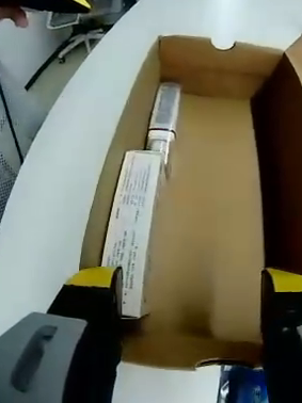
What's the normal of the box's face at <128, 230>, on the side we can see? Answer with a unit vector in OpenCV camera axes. [-0.01, -0.48, -0.88]
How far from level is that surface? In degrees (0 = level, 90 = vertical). 7 deg.
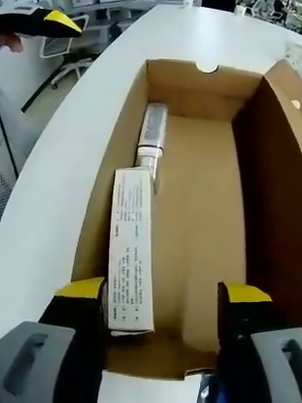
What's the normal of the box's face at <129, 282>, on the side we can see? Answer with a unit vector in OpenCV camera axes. [-0.02, -0.55, -0.84]
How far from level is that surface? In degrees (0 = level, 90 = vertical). 6 deg.
